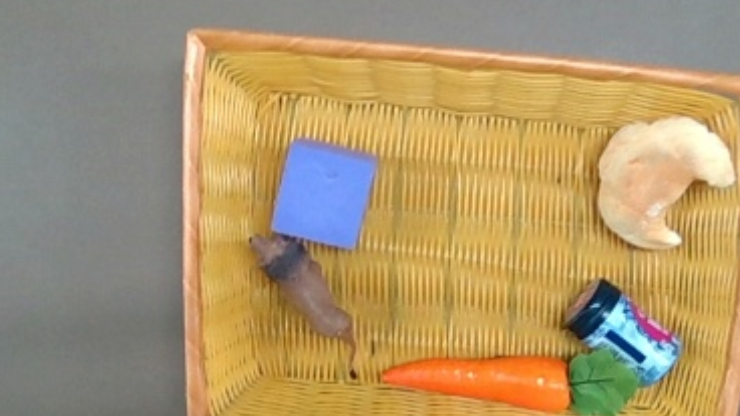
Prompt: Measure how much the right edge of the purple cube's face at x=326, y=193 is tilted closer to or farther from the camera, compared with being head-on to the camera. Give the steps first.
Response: Normal (right, down, forward): x=-0.07, y=0.05, z=-1.00
Result: 7 degrees closer to the camera

